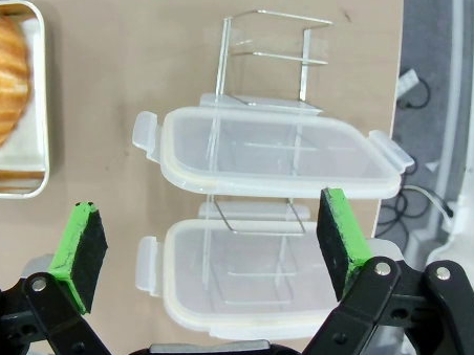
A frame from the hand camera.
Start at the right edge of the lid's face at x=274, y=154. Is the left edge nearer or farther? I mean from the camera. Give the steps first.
Normal (right, down, forward): x=0.14, y=-0.86, z=-0.49
Result: Nearer.
